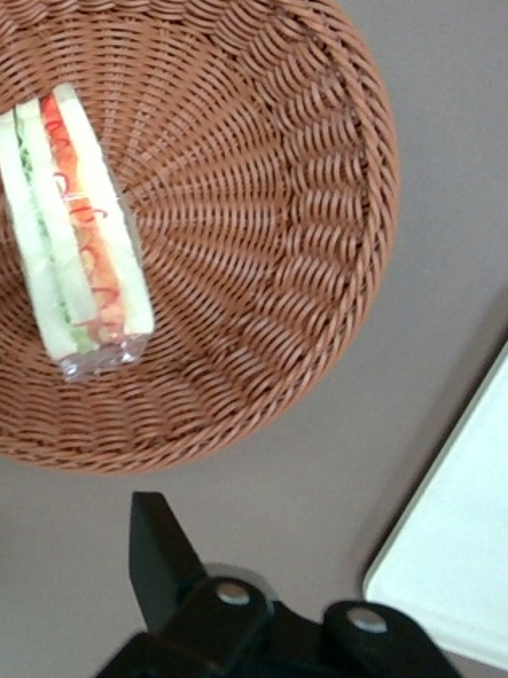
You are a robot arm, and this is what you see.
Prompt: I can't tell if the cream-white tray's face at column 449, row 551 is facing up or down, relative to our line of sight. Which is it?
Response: down

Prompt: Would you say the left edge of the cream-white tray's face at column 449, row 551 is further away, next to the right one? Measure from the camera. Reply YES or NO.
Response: NO

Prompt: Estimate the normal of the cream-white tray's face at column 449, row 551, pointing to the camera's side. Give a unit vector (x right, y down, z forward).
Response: (0.31, 0.31, -0.90)

